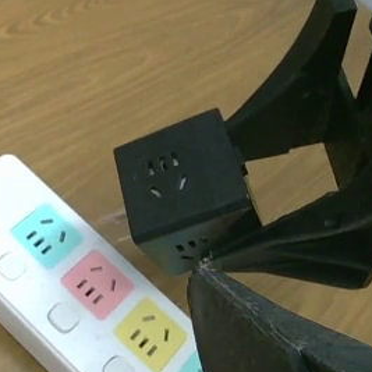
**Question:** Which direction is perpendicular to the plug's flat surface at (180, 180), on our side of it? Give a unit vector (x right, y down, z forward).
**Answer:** x=-0.25, y=-0.44, z=-0.86

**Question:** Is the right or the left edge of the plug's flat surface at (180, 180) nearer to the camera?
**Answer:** Right.

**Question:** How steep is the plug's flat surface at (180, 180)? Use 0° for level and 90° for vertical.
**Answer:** 42 degrees.

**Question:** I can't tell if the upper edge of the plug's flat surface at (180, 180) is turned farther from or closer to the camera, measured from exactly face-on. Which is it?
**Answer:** Farther.

